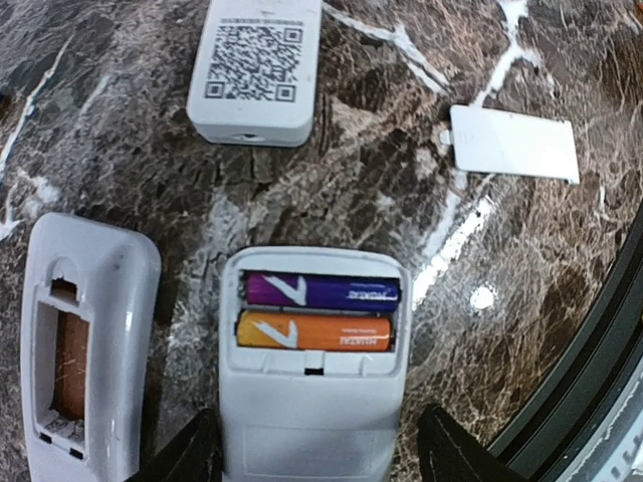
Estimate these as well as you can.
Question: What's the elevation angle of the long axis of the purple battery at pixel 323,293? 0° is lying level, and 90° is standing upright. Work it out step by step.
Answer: Ends: right 399,297; left 246,287
Axis, left to right (right, down, forward): [1.00, 0.07, 0.05]
Up: [0.08, -0.03, -1.00]
Result: 1°

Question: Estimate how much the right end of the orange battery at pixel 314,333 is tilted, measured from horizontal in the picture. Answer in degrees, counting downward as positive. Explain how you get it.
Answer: Ends: right 391,334; left 237,328
Result: 2

